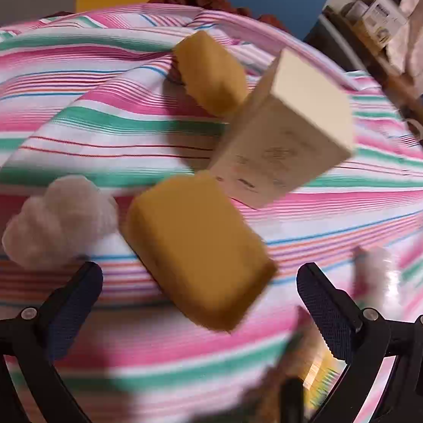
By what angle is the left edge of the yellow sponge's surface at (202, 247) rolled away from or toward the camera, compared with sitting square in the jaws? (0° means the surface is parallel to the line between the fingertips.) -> toward the camera by 23°
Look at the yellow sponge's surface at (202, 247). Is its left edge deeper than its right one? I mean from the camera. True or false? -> false
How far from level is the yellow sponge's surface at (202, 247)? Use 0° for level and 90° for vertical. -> 11°
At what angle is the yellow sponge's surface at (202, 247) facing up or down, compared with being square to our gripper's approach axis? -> up by 28°
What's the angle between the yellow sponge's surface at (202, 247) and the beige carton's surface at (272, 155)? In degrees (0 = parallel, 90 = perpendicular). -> 85°
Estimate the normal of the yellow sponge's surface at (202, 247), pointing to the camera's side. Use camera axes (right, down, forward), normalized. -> (0.45, -0.13, -0.88)
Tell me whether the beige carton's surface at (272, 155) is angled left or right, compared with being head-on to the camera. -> left
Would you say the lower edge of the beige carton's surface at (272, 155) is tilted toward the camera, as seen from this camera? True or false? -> false
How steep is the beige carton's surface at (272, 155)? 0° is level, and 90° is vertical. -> 89°
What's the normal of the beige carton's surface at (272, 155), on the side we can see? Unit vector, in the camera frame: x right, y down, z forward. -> (-0.34, 0.85, -0.40)
